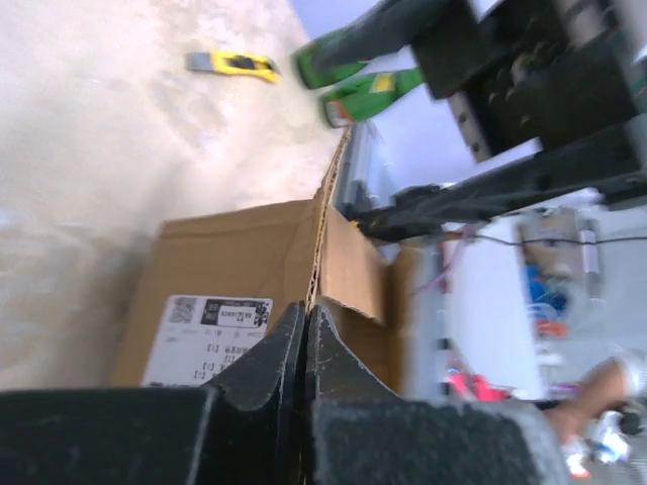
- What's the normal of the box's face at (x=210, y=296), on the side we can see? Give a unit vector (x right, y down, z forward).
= x=-0.42, y=-0.35, z=-0.84
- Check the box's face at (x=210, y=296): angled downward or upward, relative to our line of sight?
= Up
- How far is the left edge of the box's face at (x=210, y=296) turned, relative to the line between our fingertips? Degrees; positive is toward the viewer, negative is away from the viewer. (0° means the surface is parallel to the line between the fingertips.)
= -25
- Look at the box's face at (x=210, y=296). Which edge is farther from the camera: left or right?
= Left
